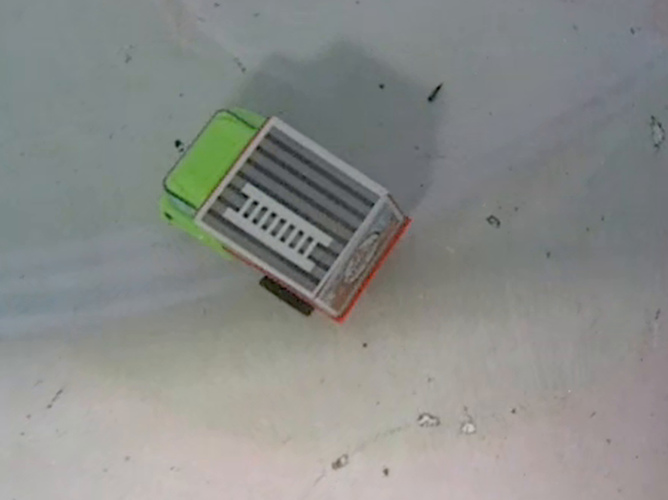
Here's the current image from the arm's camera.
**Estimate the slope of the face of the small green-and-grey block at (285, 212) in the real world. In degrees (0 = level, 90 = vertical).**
1 degree.

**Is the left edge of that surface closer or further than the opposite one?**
Further.

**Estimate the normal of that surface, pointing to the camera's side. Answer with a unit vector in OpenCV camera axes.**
[-0.21, -0.21, -0.96]

